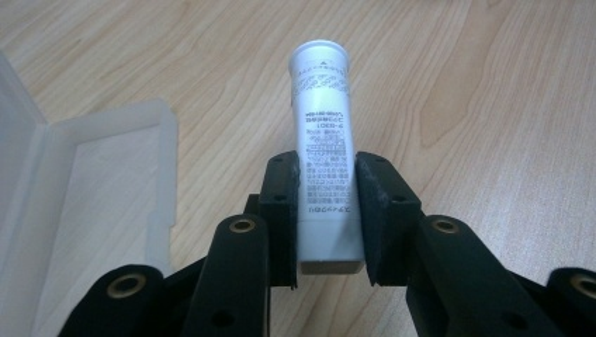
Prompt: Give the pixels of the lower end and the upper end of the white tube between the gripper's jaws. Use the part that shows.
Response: (334,273) and (315,40)

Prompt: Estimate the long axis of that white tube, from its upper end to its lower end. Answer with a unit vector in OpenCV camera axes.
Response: x=0.04, y=0.91, z=-0.42

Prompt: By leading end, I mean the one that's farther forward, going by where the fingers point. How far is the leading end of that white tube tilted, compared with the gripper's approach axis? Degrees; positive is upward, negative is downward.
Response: 48

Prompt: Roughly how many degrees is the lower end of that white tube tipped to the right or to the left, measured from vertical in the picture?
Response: to the right by 5°

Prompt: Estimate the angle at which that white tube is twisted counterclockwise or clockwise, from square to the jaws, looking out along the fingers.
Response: counterclockwise by 3°

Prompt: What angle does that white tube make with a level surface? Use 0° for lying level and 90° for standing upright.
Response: 4°

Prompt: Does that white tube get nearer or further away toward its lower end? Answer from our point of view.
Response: nearer

